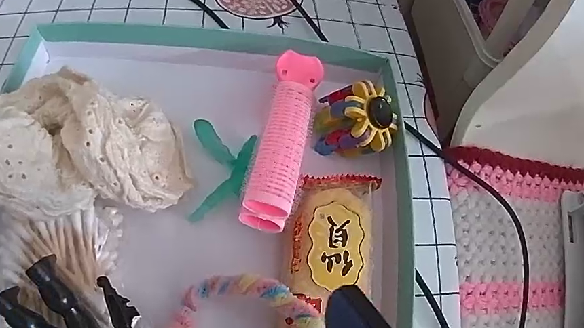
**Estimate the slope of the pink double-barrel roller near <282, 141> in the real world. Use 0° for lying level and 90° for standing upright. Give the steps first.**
Ends: lower <258, 229>; upper <302, 53>
Axis, upper to lower (right, down, forward): [-0.18, 0.75, -0.64]
Up: [0.20, -0.48, -0.85]
Result: 8°.

